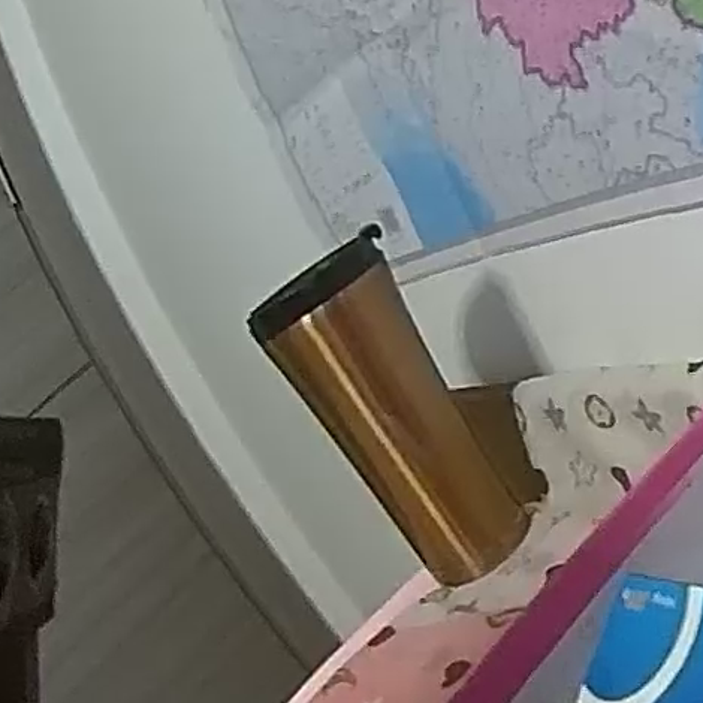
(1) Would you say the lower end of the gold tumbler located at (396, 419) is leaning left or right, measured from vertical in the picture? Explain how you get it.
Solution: Ends: lower (498, 564); upper (302, 271)
Result: Right.
